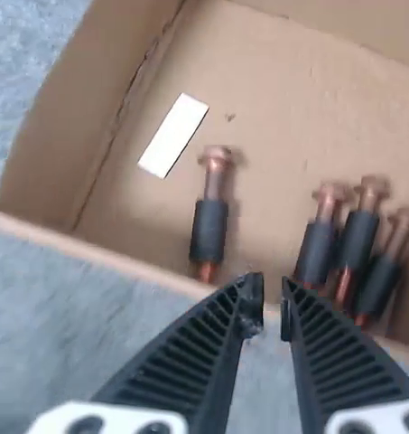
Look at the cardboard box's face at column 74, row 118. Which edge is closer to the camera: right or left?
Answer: the left edge
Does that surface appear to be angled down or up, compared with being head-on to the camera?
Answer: down
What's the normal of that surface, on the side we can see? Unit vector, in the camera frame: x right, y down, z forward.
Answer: x=0.89, y=0.37, z=-0.25
